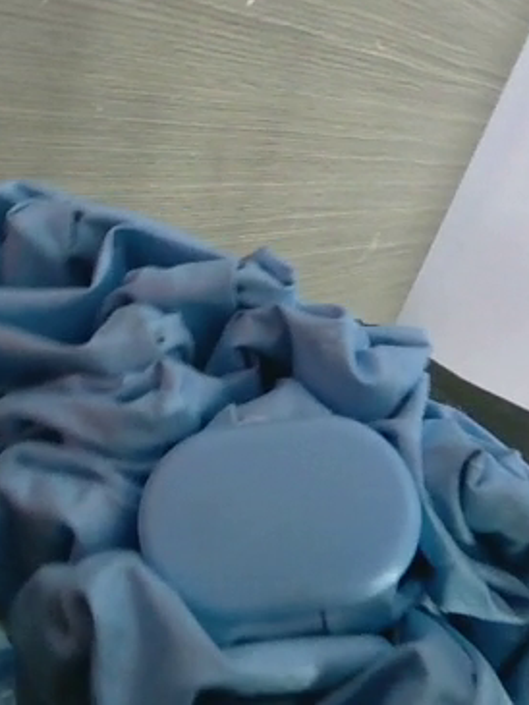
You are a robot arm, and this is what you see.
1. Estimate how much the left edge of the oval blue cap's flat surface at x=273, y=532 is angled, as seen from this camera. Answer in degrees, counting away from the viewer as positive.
-5
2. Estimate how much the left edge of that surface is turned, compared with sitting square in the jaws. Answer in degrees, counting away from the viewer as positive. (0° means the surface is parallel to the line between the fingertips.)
1
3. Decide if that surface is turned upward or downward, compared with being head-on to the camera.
up
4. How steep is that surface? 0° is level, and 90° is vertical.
79°
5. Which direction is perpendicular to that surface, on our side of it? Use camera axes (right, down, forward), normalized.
x=0.08, y=-0.46, z=-0.88
